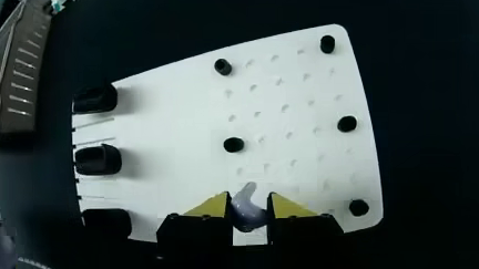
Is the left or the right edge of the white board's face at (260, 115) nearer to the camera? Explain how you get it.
Normal (right, down, forward): x=-0.27, y=-0.05, z=-0.96
Result: the right edge
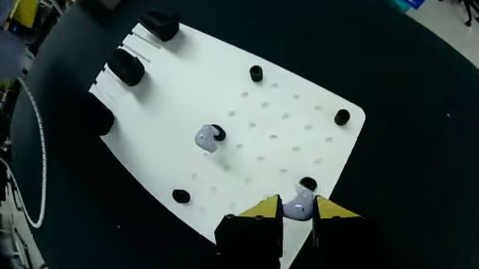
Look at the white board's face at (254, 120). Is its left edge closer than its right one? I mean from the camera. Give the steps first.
Normal (right, down, forward): x=-0.21, y=-0.24, z=-0.95
Result: no
